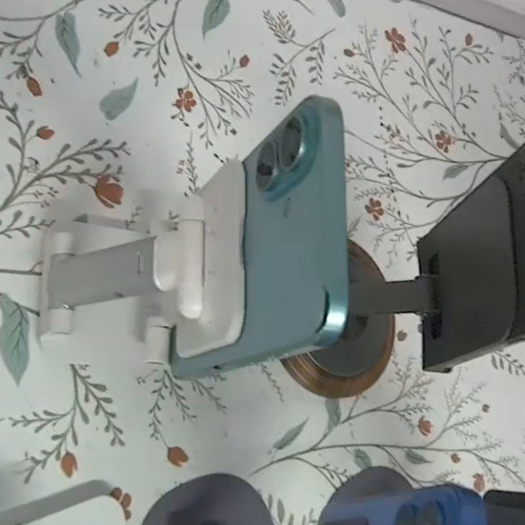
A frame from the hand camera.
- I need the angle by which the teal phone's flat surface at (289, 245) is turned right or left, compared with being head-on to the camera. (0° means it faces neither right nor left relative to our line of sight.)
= 62 degrees left
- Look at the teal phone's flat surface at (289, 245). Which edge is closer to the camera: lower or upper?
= Lower
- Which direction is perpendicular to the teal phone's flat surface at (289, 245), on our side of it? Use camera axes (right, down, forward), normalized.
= (-0.90, -0.10, -0.43)
